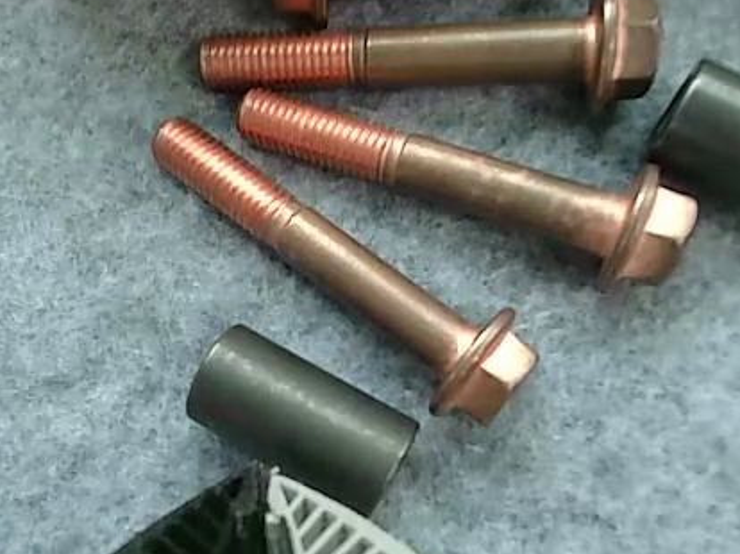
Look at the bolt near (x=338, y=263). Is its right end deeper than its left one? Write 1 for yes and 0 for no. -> 0
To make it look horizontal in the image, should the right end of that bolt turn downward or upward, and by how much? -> Turn it upward by 36 deg
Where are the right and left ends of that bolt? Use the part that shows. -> (x=515, y=391) and (x=157, y=132)
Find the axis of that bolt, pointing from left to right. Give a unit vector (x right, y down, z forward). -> [0.78, 0.56, -0.26]
